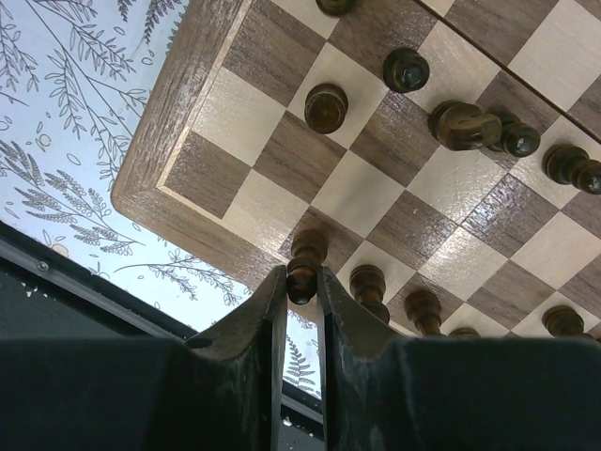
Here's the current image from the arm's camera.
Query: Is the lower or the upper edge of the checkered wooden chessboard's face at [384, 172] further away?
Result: the lower edge
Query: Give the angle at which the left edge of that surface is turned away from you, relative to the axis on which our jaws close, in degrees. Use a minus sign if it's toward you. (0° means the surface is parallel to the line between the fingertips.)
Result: 5
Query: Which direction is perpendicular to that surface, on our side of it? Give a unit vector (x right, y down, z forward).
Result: [-0.09, 0.41, -0.91]
